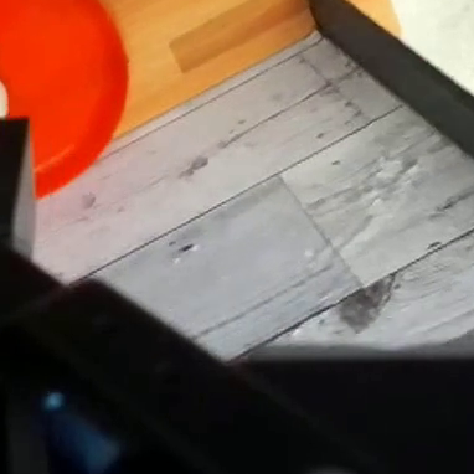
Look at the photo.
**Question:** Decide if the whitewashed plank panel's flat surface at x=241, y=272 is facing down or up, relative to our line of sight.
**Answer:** Up.

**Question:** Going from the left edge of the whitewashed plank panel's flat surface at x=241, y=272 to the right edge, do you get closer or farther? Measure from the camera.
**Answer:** Closer.

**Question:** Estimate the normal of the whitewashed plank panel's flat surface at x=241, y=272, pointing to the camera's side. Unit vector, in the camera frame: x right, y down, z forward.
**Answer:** x=-0.31, y=-0.68, z=-0.67

